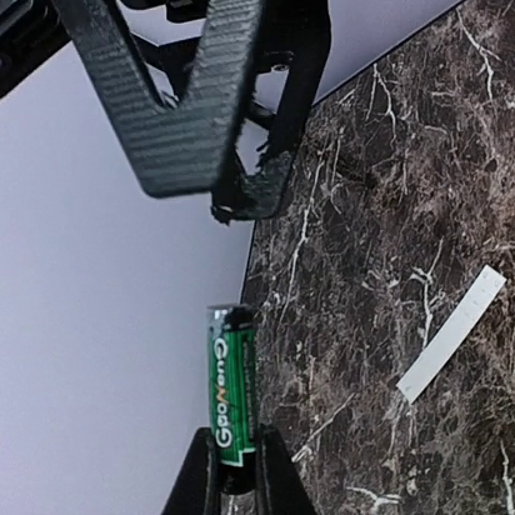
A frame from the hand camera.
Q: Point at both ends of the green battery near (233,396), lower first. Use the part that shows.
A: (236,488) and (230,305)
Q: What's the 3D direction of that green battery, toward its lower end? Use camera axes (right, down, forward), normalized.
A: x=0.04, y=1.00, z=-0.02
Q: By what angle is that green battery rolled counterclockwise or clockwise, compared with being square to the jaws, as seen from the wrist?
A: 1 deg CCW
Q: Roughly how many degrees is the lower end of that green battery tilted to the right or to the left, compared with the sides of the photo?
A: 2 deg right
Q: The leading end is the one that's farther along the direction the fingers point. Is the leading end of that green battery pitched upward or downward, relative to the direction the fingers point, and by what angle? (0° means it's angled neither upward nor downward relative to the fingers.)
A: 60 deg up
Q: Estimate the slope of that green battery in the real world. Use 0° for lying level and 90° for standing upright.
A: 22 deg
